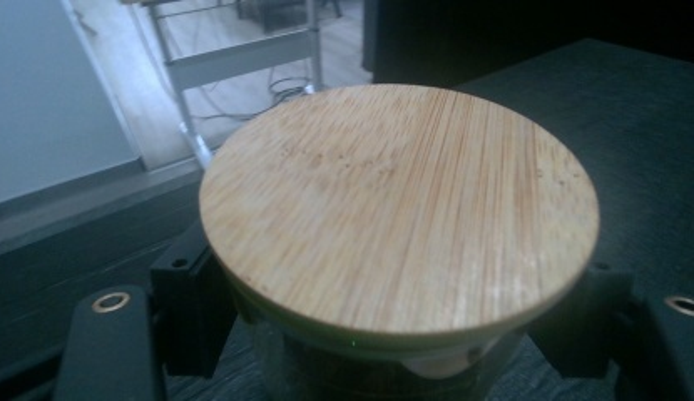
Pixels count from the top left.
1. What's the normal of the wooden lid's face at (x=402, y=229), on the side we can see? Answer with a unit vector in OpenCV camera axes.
(0.03, -0.66, -0.75)
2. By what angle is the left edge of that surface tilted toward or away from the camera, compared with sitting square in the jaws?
Toward by 1 degree.
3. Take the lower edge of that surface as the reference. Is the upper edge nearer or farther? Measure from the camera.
Farther.
